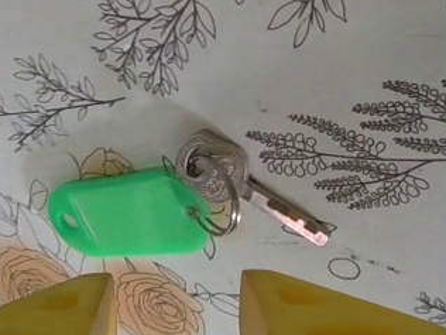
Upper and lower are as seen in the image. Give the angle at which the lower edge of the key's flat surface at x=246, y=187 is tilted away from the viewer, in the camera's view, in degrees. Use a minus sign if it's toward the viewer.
27
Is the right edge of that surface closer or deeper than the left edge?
closer
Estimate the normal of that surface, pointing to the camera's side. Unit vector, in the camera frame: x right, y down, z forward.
[-0.28, 0.42, -0.86]
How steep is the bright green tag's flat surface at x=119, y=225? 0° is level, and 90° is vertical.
3°
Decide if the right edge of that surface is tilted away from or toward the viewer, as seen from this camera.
toward the viewer
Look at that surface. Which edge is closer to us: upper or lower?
the upper edge
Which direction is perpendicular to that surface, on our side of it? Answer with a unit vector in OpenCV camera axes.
[-0.39, 0.52, -0.76]
